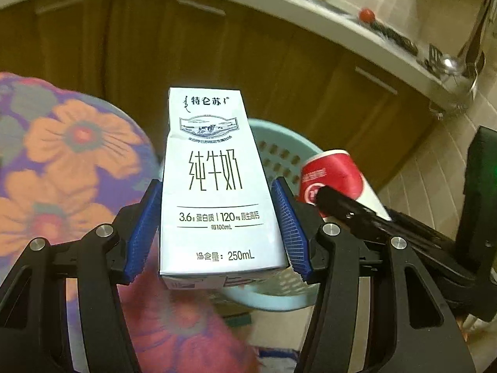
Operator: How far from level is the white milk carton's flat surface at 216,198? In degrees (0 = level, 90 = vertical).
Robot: 8 deg.
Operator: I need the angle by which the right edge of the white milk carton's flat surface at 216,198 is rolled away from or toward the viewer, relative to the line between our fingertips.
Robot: 5 deg away.
